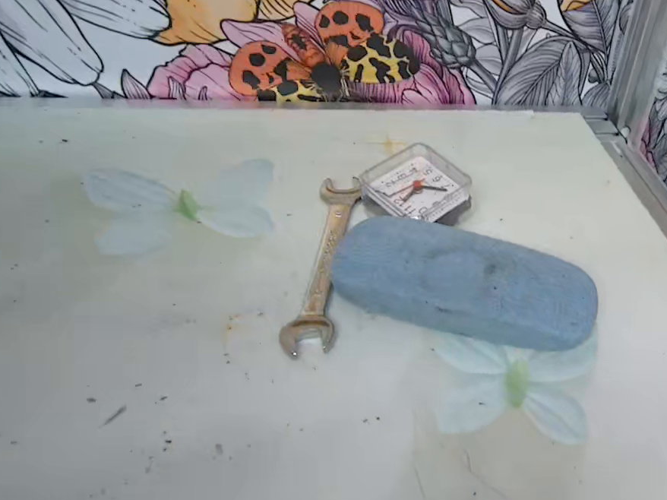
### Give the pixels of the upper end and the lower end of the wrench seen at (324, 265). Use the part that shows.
(347, 174) and (301, 358)

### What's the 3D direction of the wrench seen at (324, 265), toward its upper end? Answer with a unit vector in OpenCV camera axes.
x=0.16, y=-0.67, z=0.73

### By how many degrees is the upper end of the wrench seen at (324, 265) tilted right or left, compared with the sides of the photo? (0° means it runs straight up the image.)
14° right.

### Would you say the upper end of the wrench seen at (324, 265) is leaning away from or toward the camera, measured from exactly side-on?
Away.

